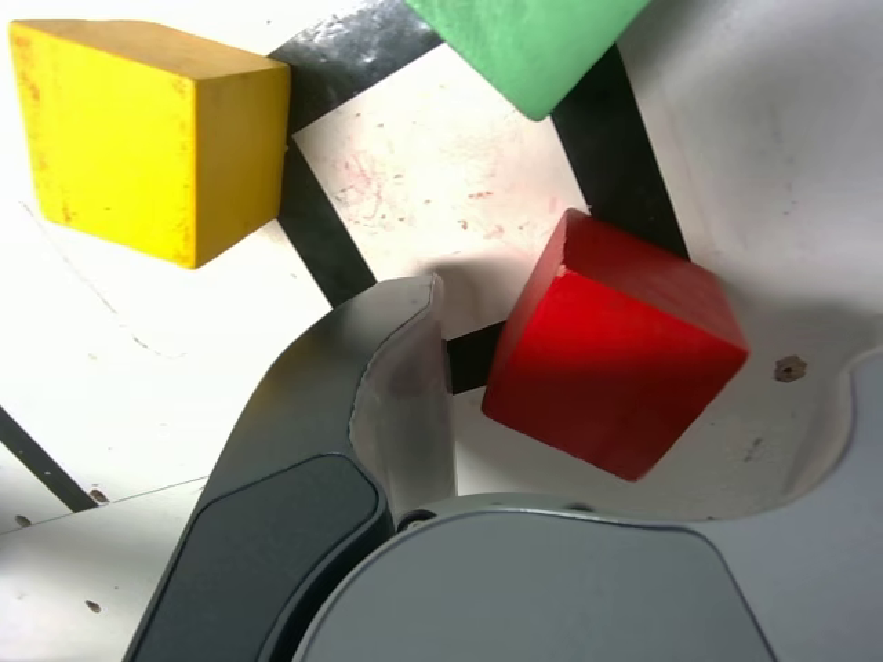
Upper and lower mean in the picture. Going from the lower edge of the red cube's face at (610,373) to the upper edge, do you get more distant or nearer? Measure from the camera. nearer
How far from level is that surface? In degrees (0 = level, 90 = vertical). 1 degree
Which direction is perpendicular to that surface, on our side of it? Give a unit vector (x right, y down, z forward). [-0.23, 0.46, -0.86]
